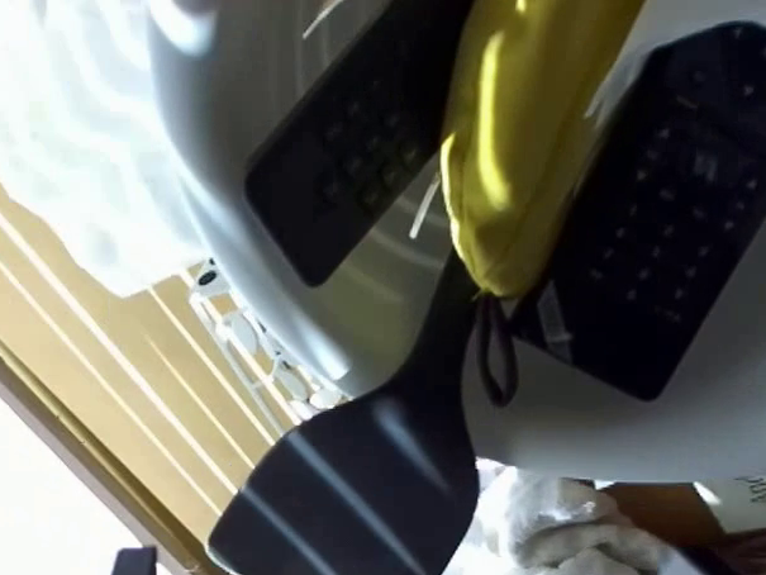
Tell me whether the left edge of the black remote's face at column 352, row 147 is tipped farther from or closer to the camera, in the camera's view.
Closer
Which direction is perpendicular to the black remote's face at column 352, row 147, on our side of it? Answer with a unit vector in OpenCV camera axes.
(0.60, 0.19, -0.78)
